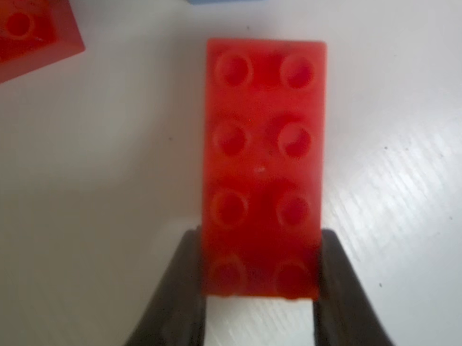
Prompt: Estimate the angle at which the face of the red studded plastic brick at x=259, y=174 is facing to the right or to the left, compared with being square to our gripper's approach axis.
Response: Right by 1°

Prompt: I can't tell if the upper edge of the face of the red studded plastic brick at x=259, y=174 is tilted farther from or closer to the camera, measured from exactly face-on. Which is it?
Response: Closer

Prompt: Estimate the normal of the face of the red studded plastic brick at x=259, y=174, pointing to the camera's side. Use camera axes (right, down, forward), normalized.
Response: [-0.07, 0.22, -0.97]

